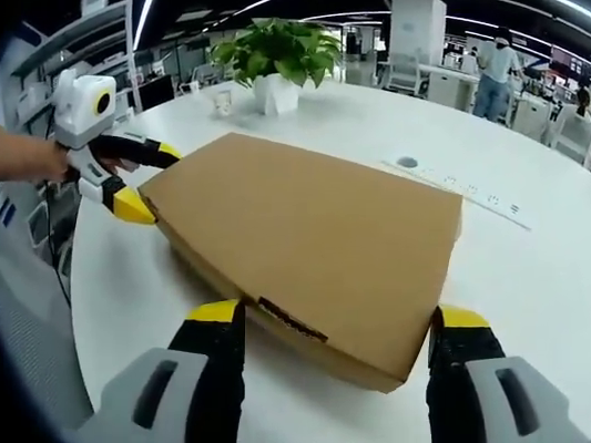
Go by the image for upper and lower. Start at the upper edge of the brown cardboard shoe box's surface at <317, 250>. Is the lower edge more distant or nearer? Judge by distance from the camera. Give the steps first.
Normal (right, down, forward): (-0.13, -0.72, -0.68)
Result: Nearer.
